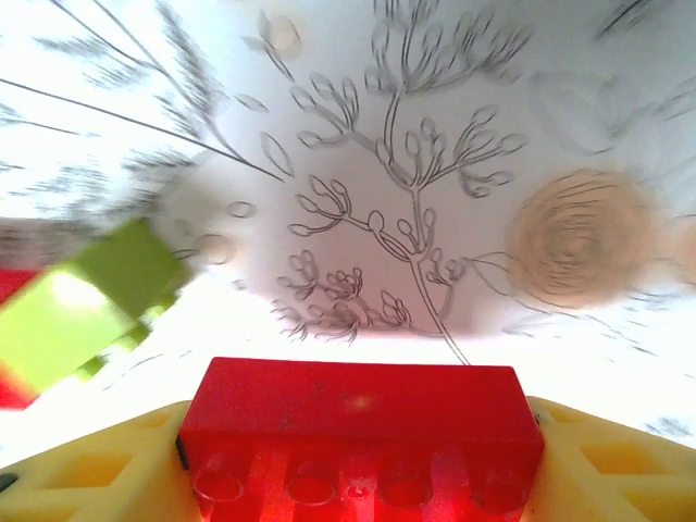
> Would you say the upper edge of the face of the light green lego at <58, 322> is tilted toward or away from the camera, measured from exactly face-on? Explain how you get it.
Normal (right, down, forward): (-0.03, 0.37, -0.93)
Result: Toward.
